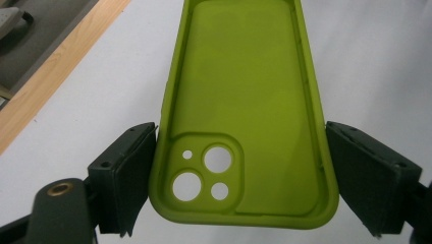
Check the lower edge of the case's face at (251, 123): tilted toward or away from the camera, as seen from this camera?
toward the camera
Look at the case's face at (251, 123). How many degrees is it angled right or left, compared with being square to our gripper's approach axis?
3° left
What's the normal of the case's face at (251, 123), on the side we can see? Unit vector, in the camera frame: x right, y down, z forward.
(-0.03, -0.47, -0.88)
